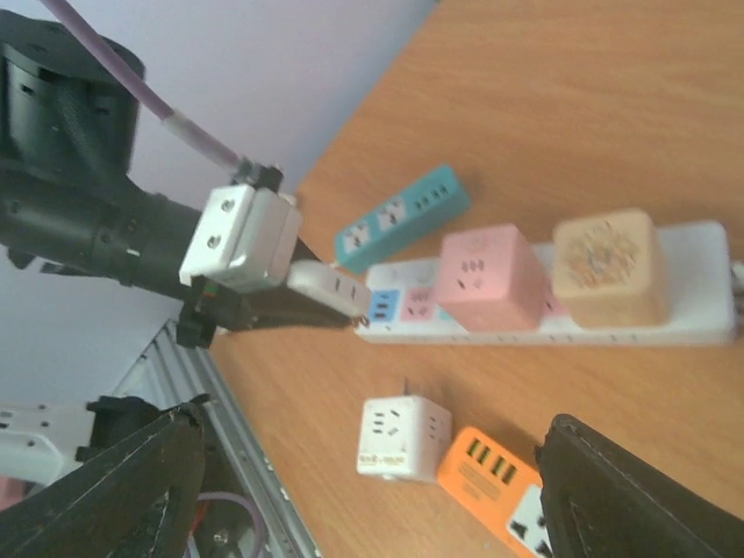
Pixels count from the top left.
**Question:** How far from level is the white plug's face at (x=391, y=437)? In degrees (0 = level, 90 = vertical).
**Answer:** 1 degree

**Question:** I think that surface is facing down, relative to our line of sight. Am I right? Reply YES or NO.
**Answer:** NO

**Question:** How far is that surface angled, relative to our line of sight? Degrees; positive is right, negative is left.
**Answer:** -34

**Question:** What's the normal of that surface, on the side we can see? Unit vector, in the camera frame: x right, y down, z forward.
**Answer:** [-0.58, -0.47, -0.66]

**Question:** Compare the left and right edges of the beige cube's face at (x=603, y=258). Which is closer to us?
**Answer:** right

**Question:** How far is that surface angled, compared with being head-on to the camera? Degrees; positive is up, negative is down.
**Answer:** 29

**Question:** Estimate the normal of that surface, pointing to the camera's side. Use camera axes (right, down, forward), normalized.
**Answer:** [-0.58, -0.44, -0.68]

